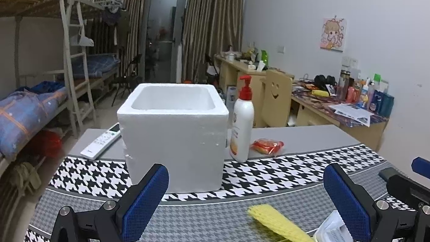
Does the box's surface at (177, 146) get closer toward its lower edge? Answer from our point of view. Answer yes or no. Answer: No
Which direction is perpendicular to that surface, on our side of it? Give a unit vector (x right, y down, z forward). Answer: (0.16, 0.42, -0.89)
